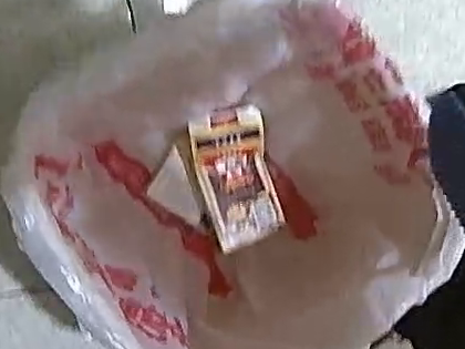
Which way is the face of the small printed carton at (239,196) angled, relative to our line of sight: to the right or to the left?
right
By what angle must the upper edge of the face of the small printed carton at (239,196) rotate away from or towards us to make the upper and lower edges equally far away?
turn it 5 degrees away from us
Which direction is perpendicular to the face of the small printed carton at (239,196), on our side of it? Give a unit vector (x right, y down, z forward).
(0.28, 0.05, -0.96)
